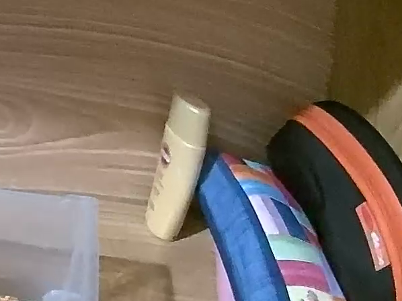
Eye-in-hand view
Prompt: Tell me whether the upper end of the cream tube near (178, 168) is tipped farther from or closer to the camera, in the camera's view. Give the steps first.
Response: Ends: upper (193, 97); lower (157, 237)
Axis, lower to upper (right, down, forward): (0.29, -0.88, -0.38)
Result: closer

